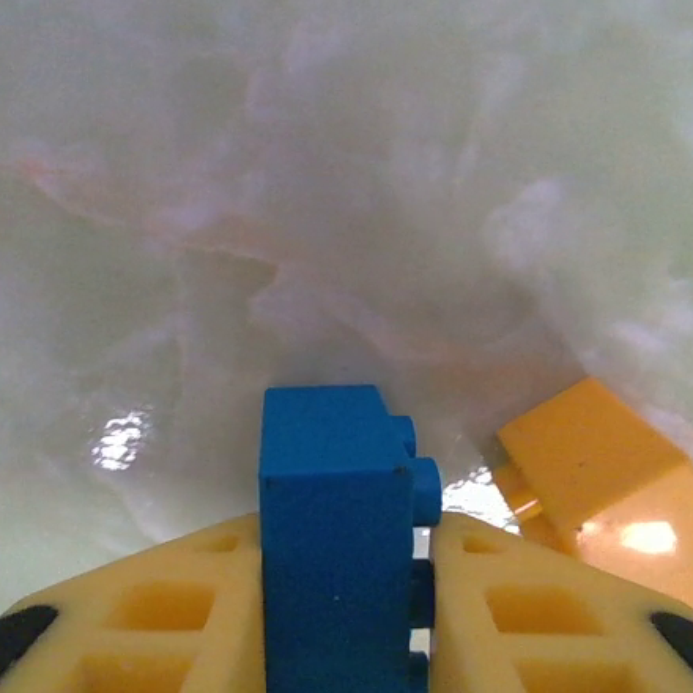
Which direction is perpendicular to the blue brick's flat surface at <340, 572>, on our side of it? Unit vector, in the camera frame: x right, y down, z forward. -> [0.04, 0.18, -0.98]
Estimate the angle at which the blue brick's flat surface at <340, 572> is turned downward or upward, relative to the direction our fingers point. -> Up by 22 degrees
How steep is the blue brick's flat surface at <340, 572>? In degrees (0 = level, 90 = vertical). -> 5 degrees
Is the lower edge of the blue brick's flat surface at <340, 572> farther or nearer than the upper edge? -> Farther
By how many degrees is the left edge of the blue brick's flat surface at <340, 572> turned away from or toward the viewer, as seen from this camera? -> Toward by 2 degrees
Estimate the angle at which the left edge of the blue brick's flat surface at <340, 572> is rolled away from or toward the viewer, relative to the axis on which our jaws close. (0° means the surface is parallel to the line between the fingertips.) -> Toward by 3 degrees
